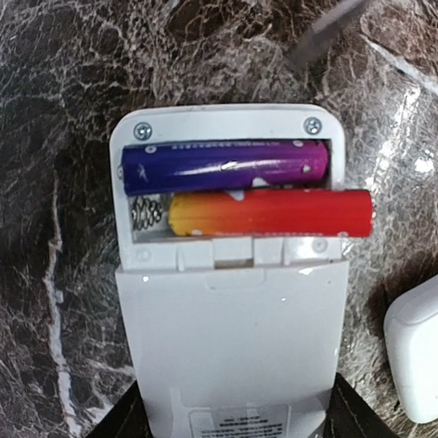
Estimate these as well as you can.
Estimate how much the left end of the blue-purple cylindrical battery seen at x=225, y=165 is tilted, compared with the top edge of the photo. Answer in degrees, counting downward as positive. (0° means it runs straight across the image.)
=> 2
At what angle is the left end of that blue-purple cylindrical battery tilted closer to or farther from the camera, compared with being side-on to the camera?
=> 5° closer
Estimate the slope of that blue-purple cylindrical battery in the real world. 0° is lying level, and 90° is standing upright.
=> 5°
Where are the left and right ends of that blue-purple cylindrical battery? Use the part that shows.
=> x=122, y=171 and x=328, y=163
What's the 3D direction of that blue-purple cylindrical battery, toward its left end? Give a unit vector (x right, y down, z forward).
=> [-1.00, 0.05, -0.04]
